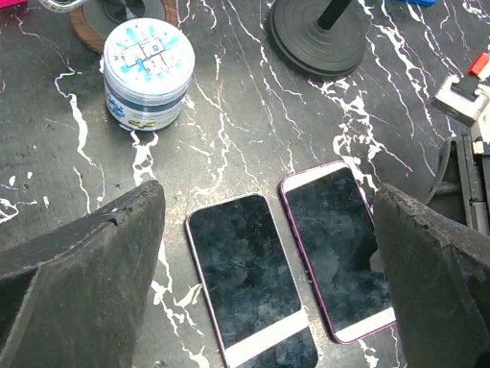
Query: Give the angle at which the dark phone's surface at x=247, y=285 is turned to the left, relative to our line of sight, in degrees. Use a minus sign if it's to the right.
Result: -15
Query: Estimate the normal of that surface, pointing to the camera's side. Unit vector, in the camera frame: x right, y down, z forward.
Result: (0.25, -0.24, -0.94)
